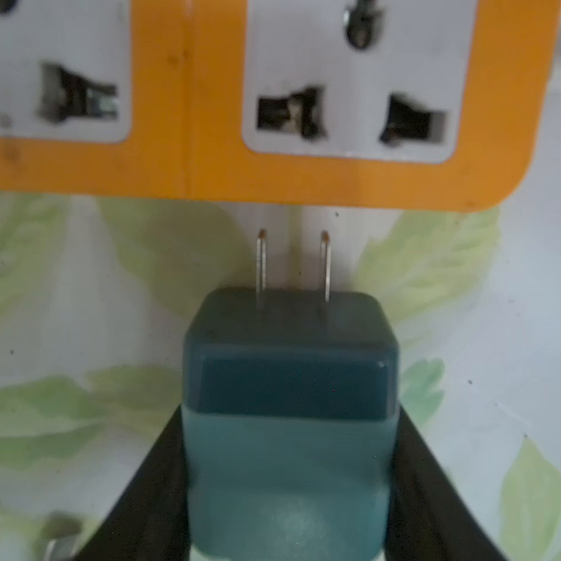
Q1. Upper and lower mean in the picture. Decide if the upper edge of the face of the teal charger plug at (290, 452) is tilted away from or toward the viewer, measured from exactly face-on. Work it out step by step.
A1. Normal (right, down, forward): x=-0.03, y=0.30, z=-0.95
Result: Toward the viewer.

